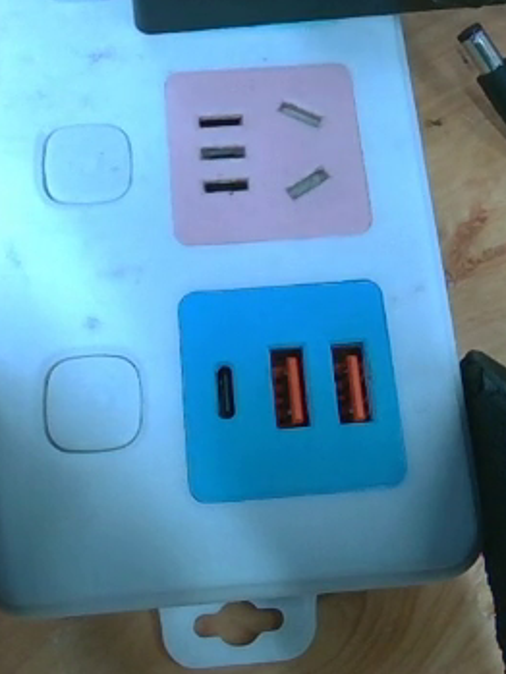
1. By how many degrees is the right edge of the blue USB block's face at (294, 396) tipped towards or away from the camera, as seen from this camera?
5 degrees away
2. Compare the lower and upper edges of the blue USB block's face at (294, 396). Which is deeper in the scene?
upper
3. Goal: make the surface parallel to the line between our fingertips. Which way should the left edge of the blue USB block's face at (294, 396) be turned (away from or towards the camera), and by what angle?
turn it 2 degrees away from the camera
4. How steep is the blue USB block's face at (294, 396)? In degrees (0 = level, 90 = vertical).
1 degree
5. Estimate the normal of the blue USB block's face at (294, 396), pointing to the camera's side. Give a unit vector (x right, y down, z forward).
x=0.05, y=-0.24, z=-0.97
